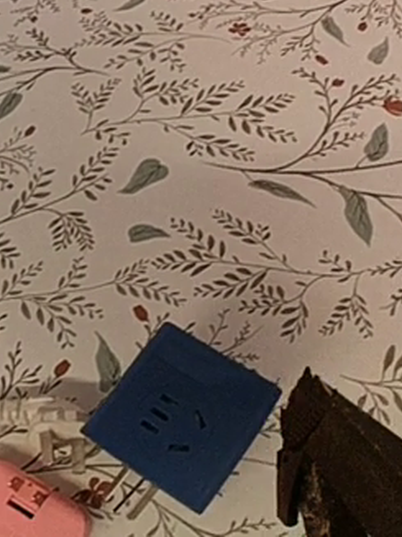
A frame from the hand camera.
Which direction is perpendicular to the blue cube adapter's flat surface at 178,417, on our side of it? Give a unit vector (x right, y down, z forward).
[-0.01, -0.41, -0.91]
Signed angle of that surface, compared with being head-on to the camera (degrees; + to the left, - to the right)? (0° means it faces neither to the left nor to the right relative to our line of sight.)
2
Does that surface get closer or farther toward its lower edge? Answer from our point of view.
Closer
